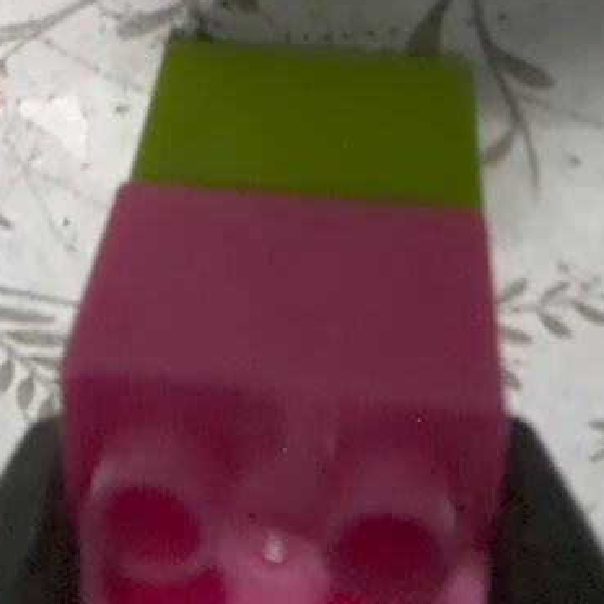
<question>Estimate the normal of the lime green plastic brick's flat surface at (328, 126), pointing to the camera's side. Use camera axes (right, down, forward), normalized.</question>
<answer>[0.06, -0.71, -0.70]</answer>
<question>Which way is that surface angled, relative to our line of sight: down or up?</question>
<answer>up</answer>
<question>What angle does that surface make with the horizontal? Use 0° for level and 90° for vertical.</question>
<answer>85 deg</answer>
